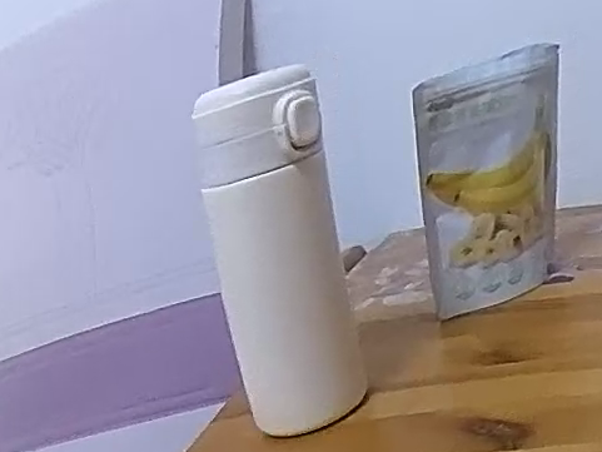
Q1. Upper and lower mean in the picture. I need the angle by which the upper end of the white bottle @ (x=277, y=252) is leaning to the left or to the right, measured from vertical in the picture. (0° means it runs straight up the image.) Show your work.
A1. Ends: upper (x=255, y=74); lower (x=314, y=428)
Result: 9 degrees to the left.

